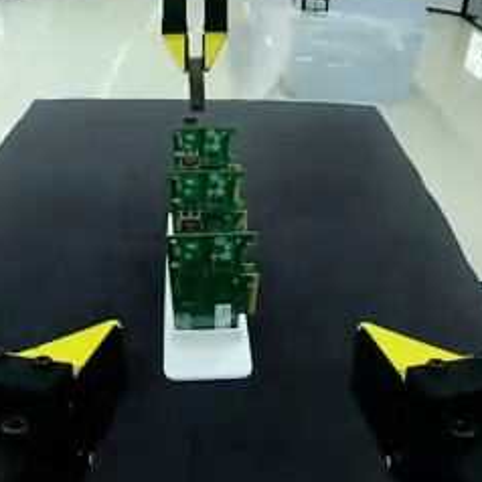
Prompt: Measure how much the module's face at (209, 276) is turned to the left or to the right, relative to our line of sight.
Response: 4 deg right.

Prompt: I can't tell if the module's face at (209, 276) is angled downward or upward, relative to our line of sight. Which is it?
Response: Down.

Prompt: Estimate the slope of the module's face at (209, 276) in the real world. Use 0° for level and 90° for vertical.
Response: 88 deg.

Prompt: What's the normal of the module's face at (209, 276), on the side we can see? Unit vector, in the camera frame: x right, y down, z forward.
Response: (0.11, 0.67, -0.73)

